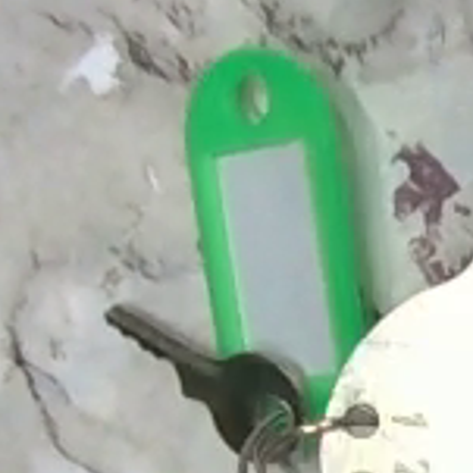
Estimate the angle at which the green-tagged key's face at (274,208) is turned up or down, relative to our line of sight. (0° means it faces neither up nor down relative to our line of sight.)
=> 3° up
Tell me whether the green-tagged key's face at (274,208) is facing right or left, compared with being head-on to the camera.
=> left
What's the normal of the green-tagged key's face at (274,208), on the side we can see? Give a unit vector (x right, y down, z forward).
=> [-0.36, -0.03, -0.93]
